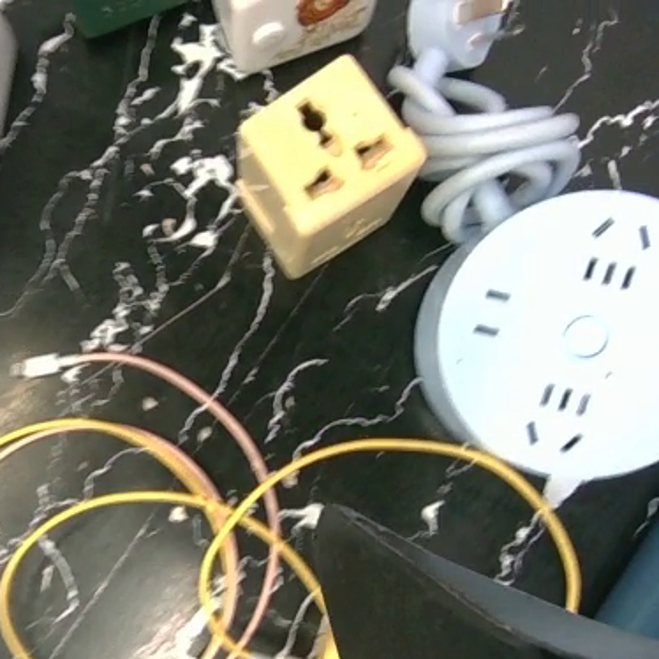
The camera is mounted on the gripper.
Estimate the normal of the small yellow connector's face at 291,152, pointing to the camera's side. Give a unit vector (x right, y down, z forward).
(0.10, -0.09, -0.99)

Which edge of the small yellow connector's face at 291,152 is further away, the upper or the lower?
the upper edge

